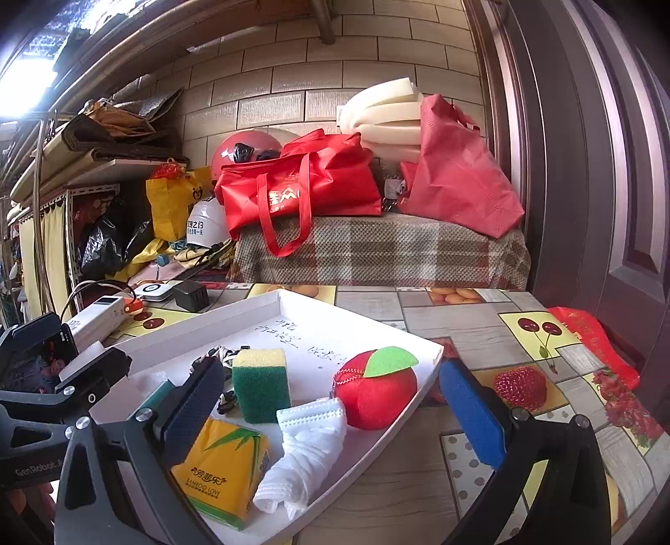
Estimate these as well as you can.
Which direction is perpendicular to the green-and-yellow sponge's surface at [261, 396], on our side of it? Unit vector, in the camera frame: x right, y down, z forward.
(0.12, 0.22, -0.97)
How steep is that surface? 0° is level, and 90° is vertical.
84 degrees
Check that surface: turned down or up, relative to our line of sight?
Down
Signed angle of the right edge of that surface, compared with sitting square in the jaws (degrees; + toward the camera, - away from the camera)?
-6
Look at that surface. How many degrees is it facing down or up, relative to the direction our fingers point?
Down by 1 degree
